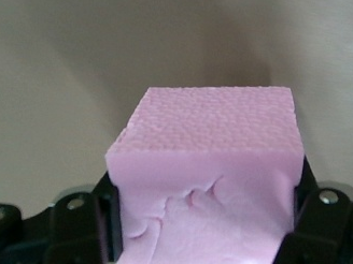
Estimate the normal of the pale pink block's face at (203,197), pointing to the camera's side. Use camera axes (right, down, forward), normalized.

(-0.19, 0.42, -0.89)

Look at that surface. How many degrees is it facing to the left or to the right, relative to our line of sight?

left by 9°

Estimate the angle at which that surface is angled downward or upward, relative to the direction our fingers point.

down by 2°

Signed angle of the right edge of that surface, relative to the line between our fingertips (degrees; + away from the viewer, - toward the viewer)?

-4

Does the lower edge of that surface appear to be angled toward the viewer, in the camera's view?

no

